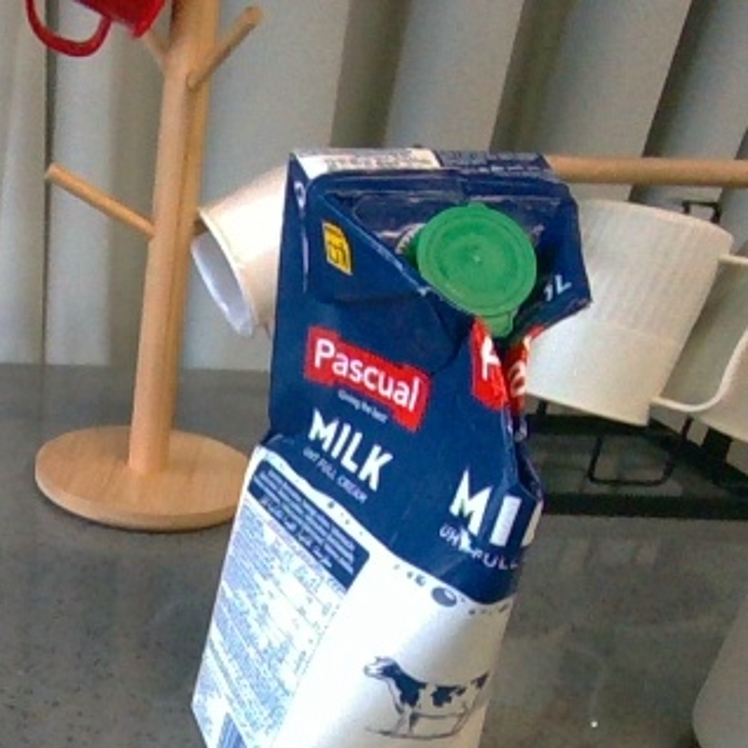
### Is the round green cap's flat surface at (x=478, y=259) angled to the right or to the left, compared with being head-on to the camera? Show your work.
Normal (right, down, forward): [0.36, -0.41, -0.84]
Result: To the right.

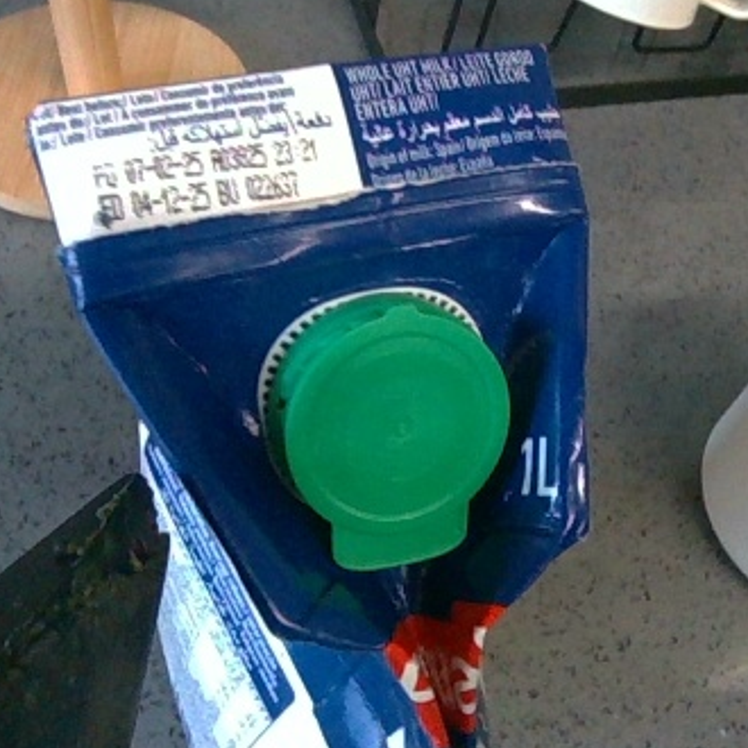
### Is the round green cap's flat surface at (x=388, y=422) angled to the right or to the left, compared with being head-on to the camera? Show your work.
Normal (right, down, forward): [0.28, 0.20, -0.94]
Result: To the right.

